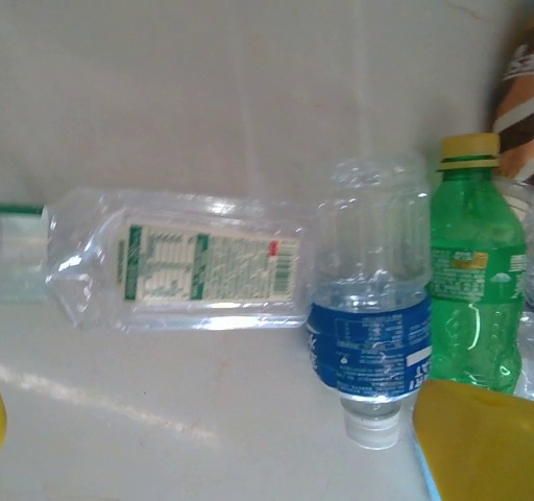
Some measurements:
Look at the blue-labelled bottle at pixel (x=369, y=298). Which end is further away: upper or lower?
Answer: lower
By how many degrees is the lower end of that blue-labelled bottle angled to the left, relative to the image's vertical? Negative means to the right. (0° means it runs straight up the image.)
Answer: 2
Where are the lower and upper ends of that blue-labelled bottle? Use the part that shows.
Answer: (x=363, y=447) and (x=373, y=157)
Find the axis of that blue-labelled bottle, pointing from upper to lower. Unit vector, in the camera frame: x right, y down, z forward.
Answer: (0.01, 0.99, 0.16)
